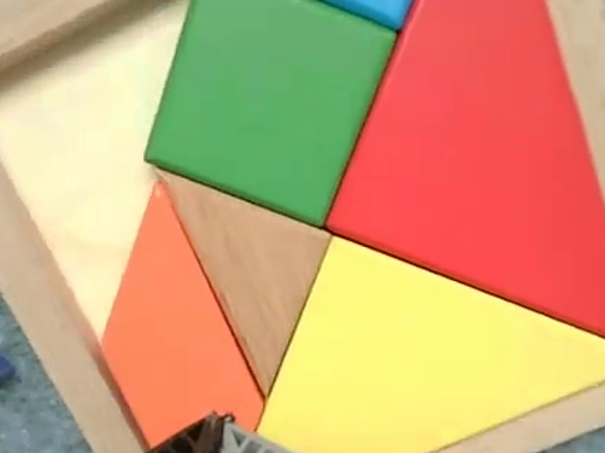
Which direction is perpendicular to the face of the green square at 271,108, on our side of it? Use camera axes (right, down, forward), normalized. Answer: (0.06, 0.10, -0.99)
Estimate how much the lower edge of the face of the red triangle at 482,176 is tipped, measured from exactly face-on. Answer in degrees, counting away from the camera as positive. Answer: 1
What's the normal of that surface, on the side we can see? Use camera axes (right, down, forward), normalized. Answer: (0.06, 0.08, -0.99)
